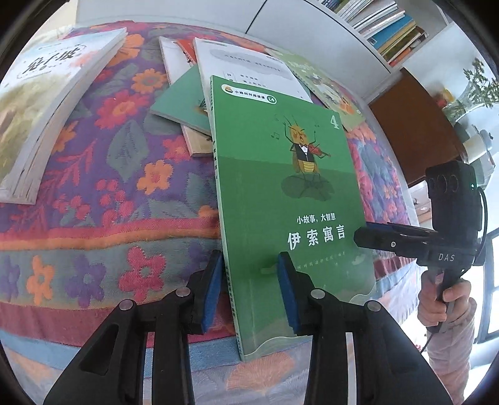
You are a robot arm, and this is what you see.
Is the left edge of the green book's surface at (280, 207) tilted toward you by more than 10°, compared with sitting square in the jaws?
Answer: Yes
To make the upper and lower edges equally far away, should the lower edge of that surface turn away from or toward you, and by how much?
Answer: Turn it away from me by 16°
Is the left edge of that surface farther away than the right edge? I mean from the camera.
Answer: No
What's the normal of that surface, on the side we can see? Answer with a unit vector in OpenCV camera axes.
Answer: x=0.42, y=-0.25, z=-0.87
